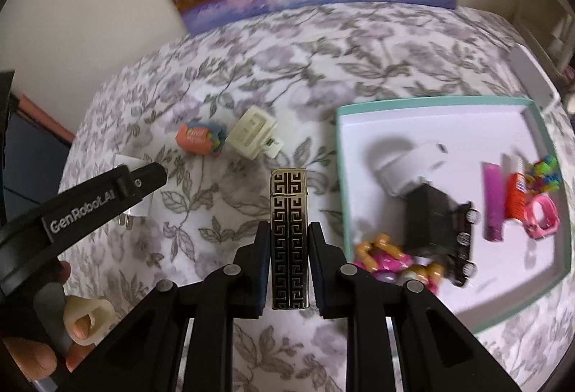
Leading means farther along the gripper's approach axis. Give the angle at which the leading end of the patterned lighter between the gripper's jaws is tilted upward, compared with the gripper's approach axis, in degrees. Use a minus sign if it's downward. 63
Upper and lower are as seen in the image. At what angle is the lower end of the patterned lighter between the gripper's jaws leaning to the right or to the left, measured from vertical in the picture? 2 degrees to the right
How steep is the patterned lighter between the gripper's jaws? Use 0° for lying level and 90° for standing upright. 9 degrees
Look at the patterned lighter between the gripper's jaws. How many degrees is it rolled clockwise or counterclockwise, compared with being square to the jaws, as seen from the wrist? 2 degrees counterclockwise
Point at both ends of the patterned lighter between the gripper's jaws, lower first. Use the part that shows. [291, 309] and [287, 168]
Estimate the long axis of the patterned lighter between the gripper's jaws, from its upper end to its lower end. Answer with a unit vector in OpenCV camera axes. (0.03, 0.99, -0.11)
